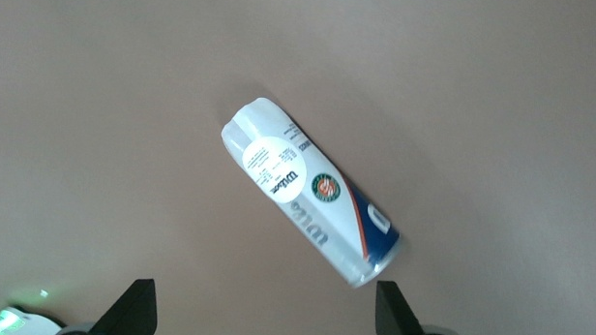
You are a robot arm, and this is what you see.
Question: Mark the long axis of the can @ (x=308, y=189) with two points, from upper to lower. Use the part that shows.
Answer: (x=236, y=112) and (x=383, y=269)

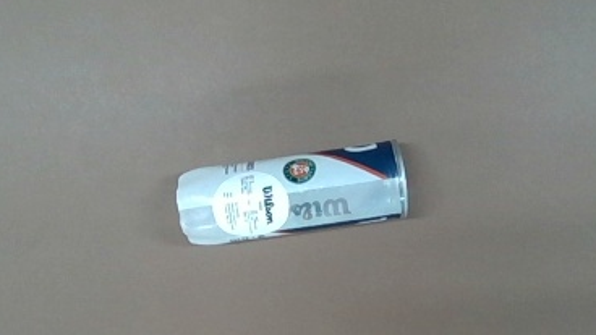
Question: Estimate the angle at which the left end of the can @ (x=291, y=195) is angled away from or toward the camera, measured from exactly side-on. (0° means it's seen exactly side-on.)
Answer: 0°

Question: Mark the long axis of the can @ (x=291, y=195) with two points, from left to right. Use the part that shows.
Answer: (x=178, y=214) and (x=405, y=177)

